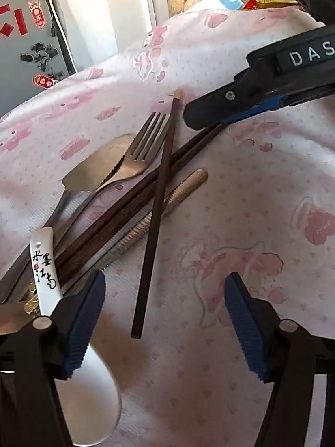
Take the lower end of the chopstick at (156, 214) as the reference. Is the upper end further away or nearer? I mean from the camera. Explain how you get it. Ends: upper (178, 90); lower (136, 338)
Axis, lower to upper (right, down, forward): [0.11, -0.83, 0.55]
Result: further away
